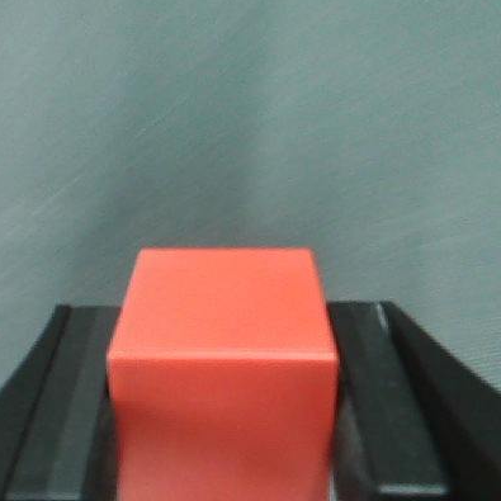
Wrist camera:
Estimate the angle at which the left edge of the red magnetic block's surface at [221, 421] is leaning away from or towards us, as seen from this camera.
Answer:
0°
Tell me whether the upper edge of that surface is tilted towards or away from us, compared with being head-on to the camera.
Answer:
towards
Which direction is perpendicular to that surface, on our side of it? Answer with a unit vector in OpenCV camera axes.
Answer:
(0.04, 0.54, -0.84)
